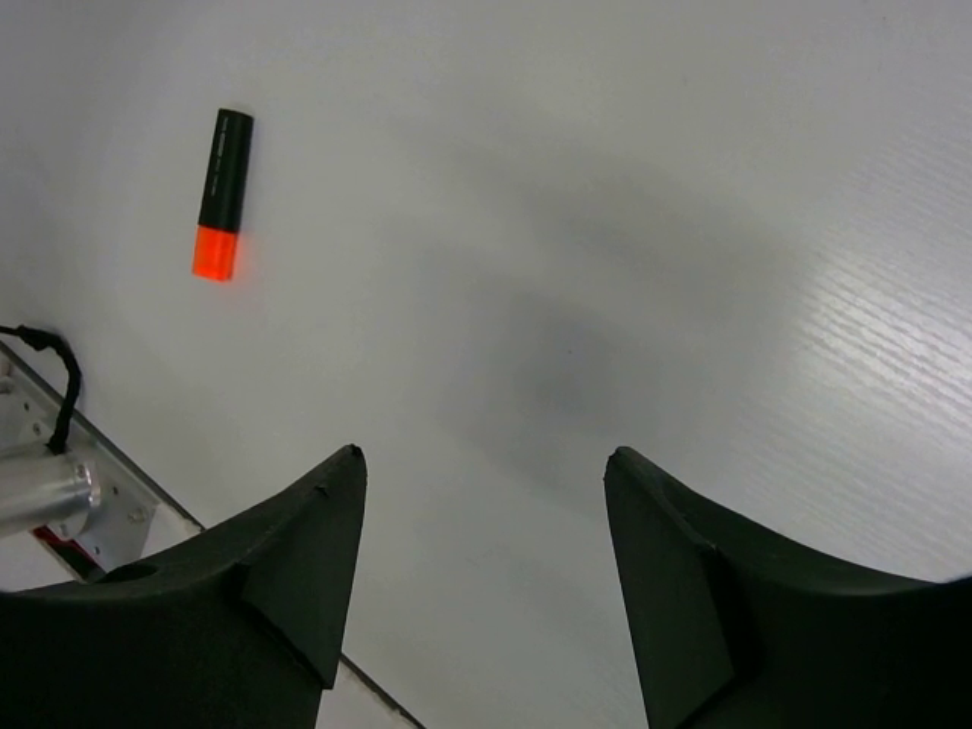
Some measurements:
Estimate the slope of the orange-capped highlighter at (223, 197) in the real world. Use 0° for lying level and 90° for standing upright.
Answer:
0°
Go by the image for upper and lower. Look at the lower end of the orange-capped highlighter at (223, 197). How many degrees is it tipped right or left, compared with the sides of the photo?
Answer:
9° left
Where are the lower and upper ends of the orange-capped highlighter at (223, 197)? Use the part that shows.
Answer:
(211, 279) and (236, 111)
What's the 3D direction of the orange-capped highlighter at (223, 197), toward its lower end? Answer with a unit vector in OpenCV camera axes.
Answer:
(-0.25, 0.94, 0.23)
